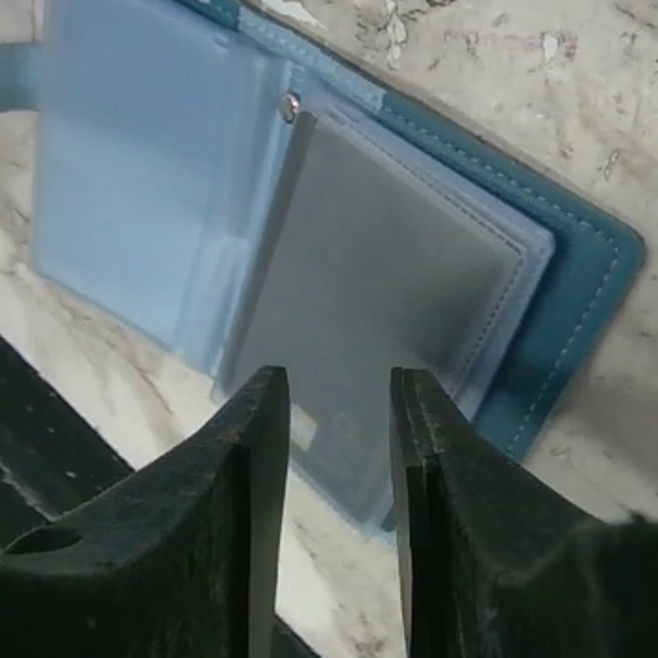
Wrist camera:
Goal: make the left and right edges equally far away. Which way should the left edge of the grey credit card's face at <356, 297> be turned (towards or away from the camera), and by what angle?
turn it towards the camera by 41 degrees
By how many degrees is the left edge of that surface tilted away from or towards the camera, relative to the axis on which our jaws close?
away by 38 degrees
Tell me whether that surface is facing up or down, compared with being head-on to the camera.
down
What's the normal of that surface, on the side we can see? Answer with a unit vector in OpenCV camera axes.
[-0.65, 0.34, -0.68]
